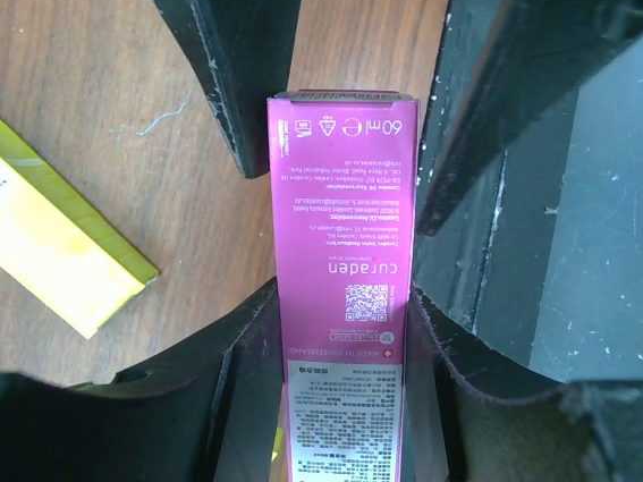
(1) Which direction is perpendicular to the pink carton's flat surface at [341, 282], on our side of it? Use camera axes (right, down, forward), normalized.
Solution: x=-0.11, y=0.38, z=-0.92
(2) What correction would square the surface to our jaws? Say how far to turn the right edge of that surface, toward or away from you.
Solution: turn it away from me by 1 degree
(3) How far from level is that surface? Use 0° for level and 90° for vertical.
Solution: 25 degrees
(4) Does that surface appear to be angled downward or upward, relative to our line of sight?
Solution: down
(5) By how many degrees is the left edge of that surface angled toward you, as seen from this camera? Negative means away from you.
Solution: -4
